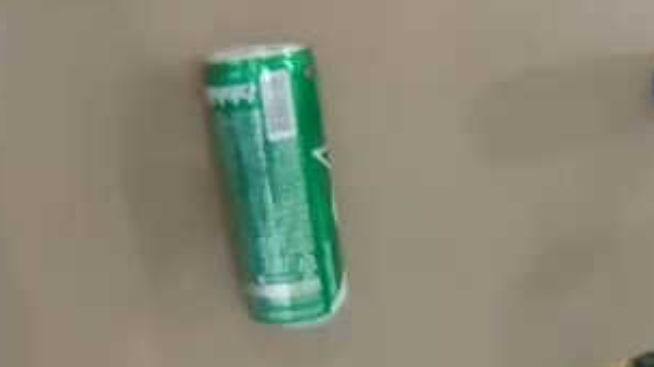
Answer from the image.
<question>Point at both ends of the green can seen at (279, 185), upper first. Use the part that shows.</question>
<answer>(256, 45) and (304, 325)</answer>
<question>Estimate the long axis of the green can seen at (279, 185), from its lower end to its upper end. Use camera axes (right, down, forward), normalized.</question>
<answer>[-0.15, -0.96, -0.23]</answer>
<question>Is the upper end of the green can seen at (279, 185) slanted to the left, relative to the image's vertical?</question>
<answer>yes</answer>
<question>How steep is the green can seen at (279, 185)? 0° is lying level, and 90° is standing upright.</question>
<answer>0 degrees</answer>
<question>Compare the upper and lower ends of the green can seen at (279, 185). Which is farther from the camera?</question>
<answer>the lower end</answer>
